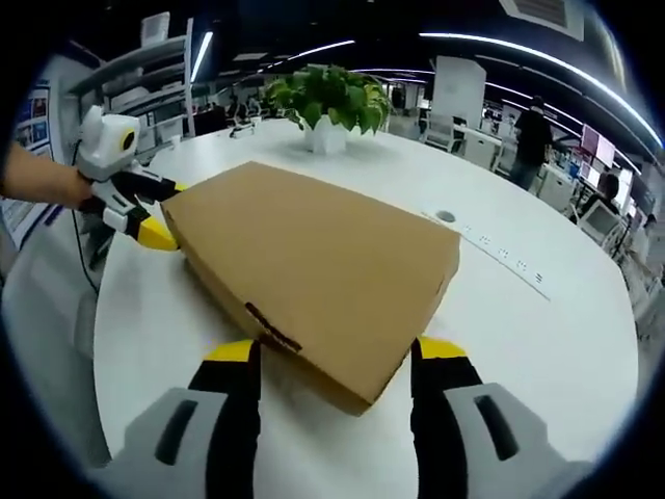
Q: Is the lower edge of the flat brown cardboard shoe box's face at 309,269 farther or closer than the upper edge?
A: Closer
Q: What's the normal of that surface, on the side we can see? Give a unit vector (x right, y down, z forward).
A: x=0.01, y=-0.77, z=-0.64
